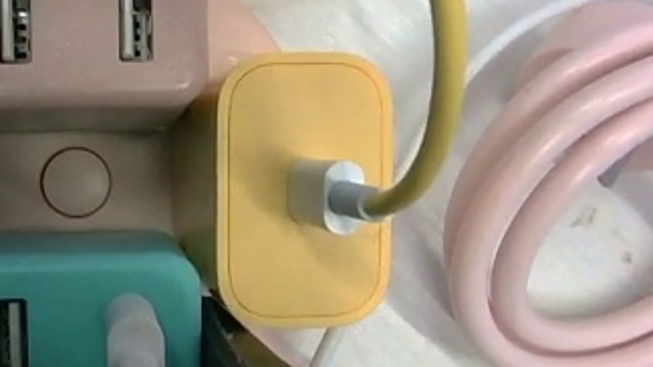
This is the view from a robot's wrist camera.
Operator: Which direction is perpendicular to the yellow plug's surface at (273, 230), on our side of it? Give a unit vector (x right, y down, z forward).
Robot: x=0.29, y=0.05, z=-0.95
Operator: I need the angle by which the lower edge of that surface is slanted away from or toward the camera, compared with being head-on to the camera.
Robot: 6° away from the camera
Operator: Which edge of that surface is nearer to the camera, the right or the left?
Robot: The left edge
